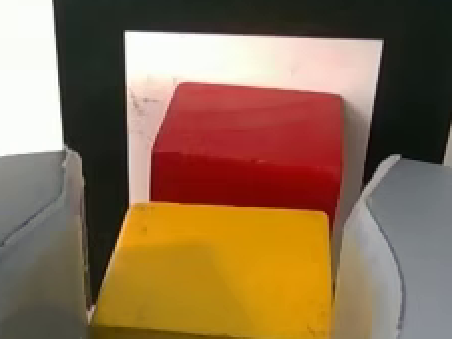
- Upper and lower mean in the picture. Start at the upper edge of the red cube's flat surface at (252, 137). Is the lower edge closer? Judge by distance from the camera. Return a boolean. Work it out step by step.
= Normal (right, down, forward): x=0.06, y=-0.88, z=-0.48
Result: True
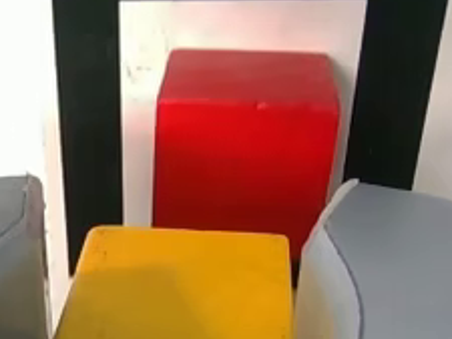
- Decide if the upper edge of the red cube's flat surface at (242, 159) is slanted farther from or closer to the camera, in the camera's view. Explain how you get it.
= Normal (right, down, forward): x=-0.07, y=0.38, z=-0.92
Result: Closer.
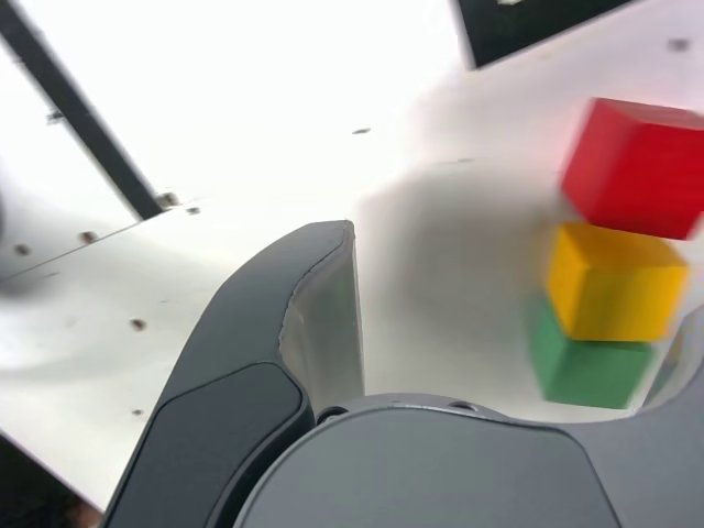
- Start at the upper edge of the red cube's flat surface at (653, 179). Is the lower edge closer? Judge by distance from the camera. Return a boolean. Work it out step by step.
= Normal (right, down, forward): x=-0.17, y=0.57, z=-0.80
Result: False
